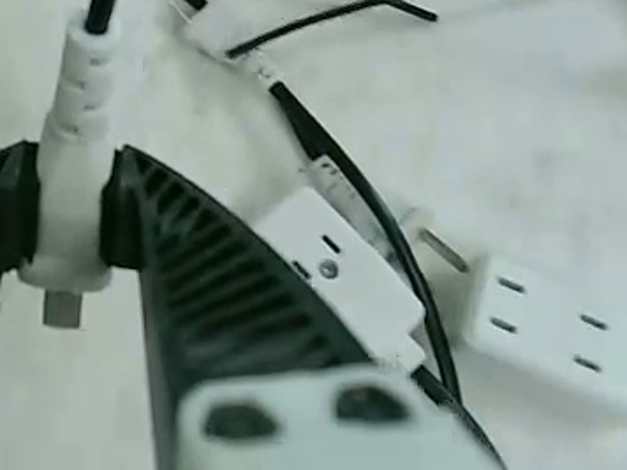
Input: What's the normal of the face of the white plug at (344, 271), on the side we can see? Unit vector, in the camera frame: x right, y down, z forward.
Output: (0.21, -0.34, -0.92)
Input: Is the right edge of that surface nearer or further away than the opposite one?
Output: Further away.
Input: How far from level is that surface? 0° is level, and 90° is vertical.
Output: 2 deg.
